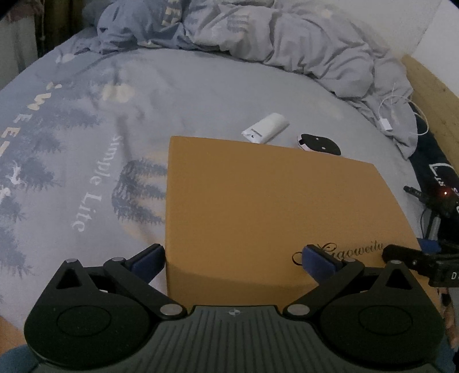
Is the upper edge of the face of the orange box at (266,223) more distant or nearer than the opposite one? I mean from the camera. more distant
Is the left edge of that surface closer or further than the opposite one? closer
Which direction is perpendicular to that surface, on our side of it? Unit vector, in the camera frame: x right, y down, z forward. (0.23, -0.63, -0.74)
